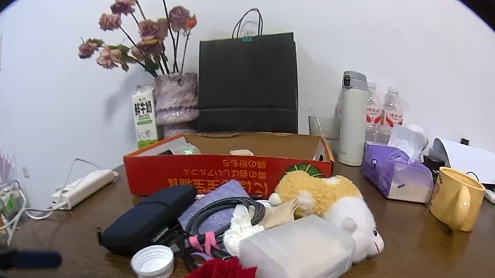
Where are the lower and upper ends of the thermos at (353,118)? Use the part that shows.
(347,165) and (356,71)
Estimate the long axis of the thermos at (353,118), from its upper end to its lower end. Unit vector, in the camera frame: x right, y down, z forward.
x=0.01, y=0.98, z=0.21
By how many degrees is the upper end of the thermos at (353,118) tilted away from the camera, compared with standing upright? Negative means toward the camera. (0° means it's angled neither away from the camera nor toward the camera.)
-1
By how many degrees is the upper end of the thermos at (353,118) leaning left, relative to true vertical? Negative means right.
-2
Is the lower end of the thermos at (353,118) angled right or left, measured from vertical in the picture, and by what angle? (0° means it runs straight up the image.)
left by 5°
